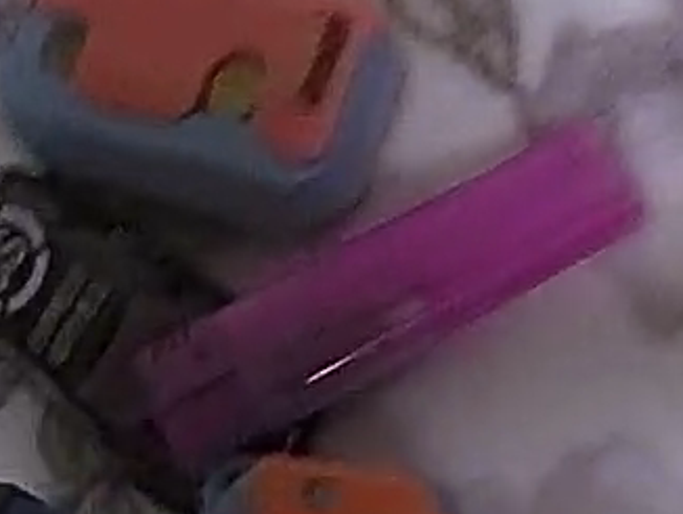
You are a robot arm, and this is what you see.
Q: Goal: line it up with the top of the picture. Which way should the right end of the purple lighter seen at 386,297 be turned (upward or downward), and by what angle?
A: turn it downward by 29°
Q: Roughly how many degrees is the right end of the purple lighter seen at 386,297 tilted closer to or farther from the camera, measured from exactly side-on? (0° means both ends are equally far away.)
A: farther from the camera by 7°
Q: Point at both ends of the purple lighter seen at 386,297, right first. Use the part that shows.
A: 624,164 and 149,427
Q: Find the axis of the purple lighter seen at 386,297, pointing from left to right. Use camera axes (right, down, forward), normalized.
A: (0.87, -0.47, 0.11)
